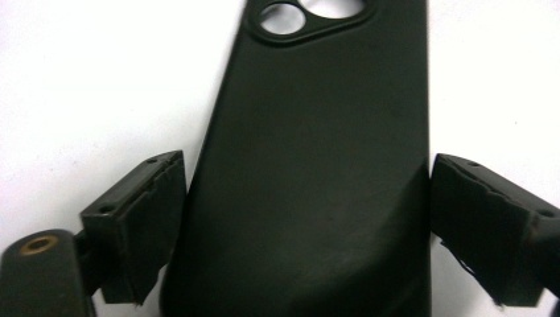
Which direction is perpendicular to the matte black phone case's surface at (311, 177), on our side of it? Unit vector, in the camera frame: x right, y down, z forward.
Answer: [-0.03, -0.32, -0.95]
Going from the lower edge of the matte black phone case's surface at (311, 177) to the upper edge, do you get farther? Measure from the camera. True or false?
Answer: True.
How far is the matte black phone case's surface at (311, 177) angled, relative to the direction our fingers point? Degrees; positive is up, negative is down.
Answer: 36
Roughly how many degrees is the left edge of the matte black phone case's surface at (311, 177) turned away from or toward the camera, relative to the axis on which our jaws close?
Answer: Away from the camera by 2°.
